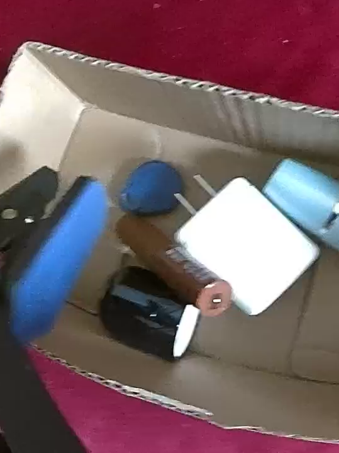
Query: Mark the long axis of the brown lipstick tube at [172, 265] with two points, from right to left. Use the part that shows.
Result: [225, 311] and [122, 215]
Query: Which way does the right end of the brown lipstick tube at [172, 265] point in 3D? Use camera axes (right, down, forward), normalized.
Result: x=0.51, y=0.44, z=-0.74
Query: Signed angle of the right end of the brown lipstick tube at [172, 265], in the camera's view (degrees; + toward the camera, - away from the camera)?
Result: 45
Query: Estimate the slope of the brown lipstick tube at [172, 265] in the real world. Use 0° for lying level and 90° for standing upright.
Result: 30 deg
